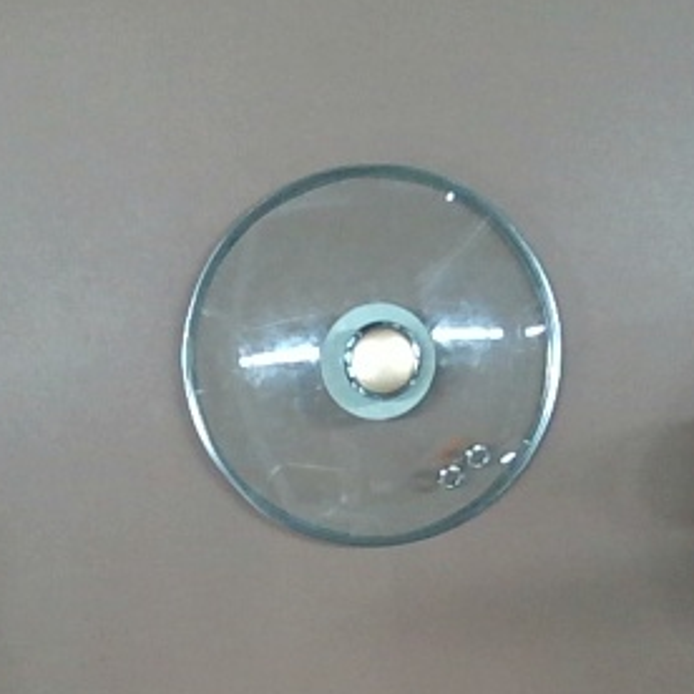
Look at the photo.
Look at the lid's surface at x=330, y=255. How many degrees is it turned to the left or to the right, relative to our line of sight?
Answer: 3° right
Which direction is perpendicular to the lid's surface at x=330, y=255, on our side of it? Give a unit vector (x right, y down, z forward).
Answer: x=0.07, y=-0.03, z=-1.00
